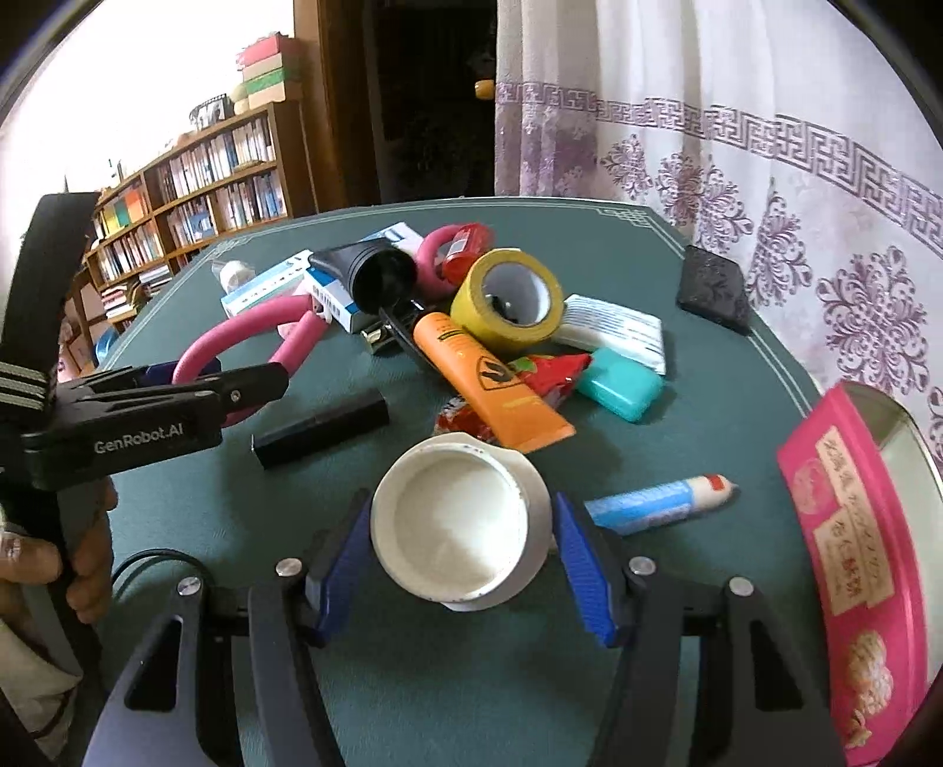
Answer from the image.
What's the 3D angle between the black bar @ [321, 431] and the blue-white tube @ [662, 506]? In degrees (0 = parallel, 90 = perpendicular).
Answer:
26 degrees.
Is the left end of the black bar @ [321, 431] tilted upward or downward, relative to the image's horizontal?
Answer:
Down.
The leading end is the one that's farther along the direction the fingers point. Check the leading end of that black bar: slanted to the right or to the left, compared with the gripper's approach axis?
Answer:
Right.
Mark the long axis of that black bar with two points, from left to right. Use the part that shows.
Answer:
[256, 460] and [387, 403]
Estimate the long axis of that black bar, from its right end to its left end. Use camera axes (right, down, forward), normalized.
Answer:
x=-0.86, y=0.36, z=-0.36
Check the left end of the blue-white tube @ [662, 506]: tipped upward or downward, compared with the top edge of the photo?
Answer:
Down.
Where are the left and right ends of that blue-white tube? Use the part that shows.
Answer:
[587, 522] and [736, 486]
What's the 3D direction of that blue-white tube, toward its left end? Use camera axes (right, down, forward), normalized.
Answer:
x=-0.99, y=0.10, z=-0.02
